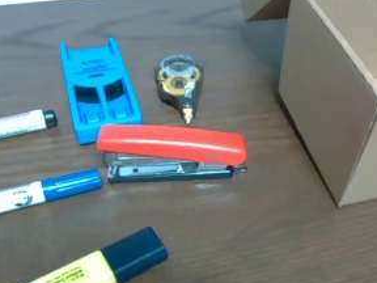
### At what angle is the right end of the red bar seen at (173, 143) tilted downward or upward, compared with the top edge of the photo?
down by 5°

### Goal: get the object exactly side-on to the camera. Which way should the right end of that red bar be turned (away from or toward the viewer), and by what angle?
0°

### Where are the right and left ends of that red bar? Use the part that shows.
(246, 149) and (96, 136)

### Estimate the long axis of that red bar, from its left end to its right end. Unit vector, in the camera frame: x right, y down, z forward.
x=1.00, y=0.09, z=0.03

